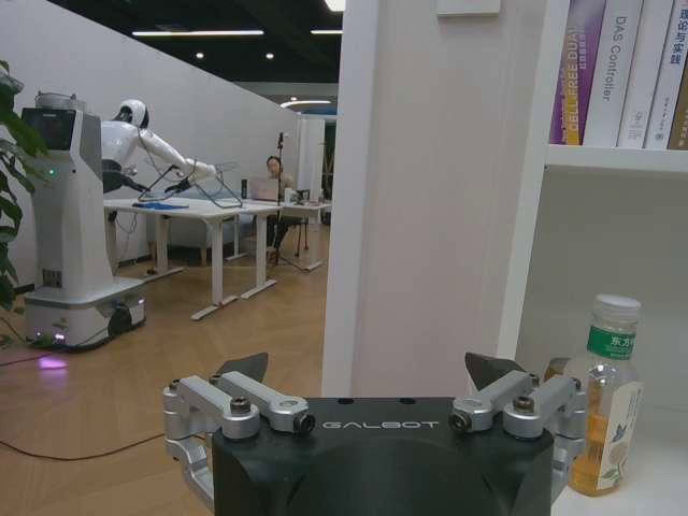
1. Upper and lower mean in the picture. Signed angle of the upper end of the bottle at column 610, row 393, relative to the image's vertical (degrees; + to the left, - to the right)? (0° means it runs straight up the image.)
-3
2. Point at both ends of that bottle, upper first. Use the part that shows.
column 614, row 295 and column 605, row 500
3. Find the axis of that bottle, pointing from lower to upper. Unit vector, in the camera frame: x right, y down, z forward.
x=0.01, y=-1.00, z=-0.03
